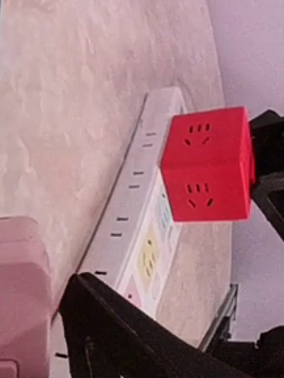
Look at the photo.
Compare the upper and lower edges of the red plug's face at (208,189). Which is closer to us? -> Upper
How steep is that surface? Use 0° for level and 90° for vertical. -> 88°
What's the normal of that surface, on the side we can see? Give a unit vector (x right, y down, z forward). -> (-0.20, 0.69, -0.70)
